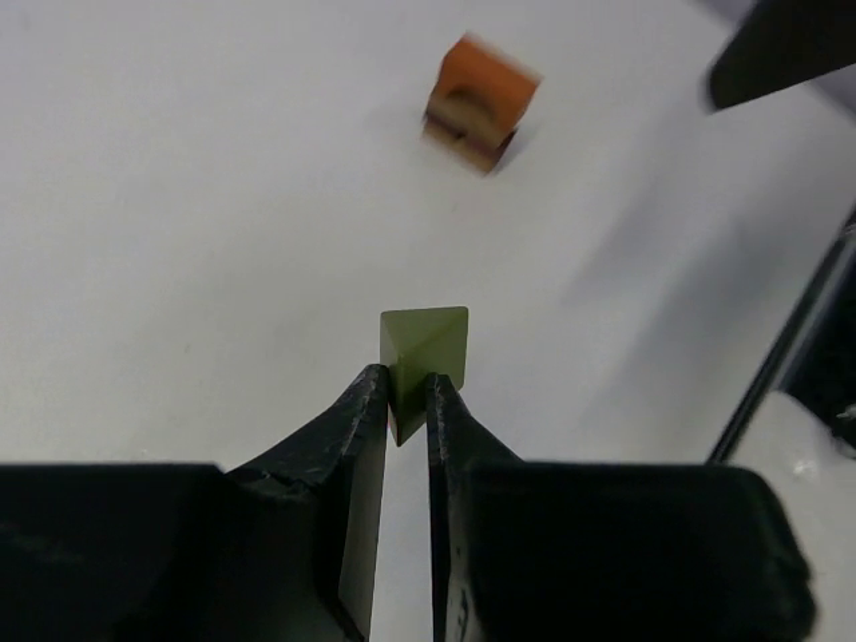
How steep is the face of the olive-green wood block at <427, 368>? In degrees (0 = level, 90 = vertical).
54 degrees

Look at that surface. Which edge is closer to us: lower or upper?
the upper edge

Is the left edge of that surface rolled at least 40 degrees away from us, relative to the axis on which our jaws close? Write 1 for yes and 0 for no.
0

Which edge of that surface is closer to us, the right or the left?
the left edge

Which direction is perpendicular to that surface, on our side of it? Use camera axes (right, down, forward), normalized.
(0.78, 0.22, -0.58)

